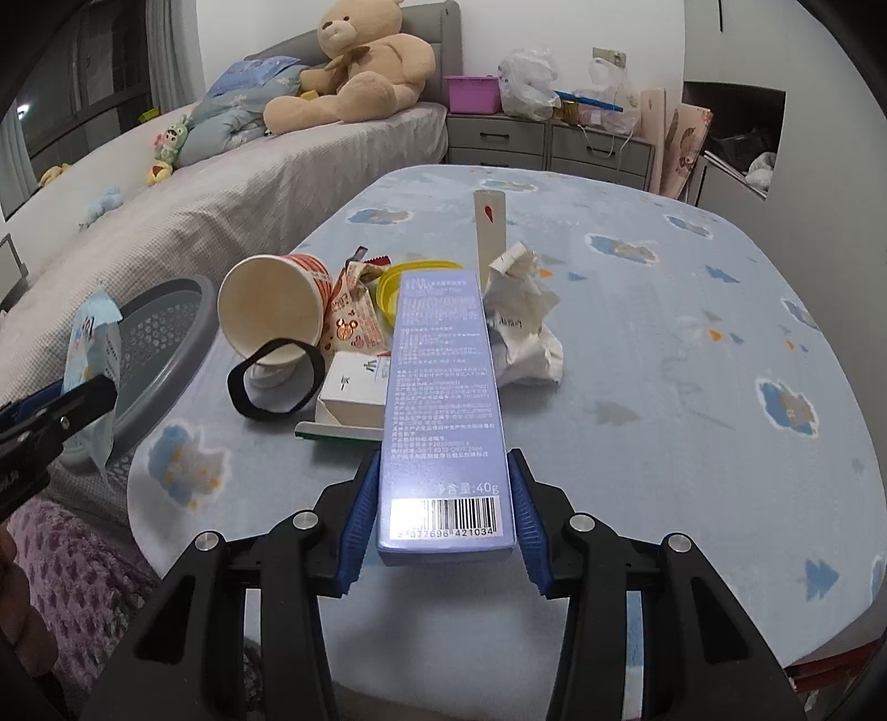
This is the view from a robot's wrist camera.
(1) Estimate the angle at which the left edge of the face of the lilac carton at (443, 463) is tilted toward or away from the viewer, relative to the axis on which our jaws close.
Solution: 3 degrees away from the viewer
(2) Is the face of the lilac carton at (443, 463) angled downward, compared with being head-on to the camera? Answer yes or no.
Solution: no
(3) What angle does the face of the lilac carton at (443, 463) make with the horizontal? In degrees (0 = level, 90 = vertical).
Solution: 7 degrees
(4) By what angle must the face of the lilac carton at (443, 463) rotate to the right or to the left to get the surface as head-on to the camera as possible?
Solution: turn it 3 degrees to the right
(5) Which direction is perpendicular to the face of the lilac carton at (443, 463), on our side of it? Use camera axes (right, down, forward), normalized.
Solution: x=-0.05, y=-0.76, z=-0.64
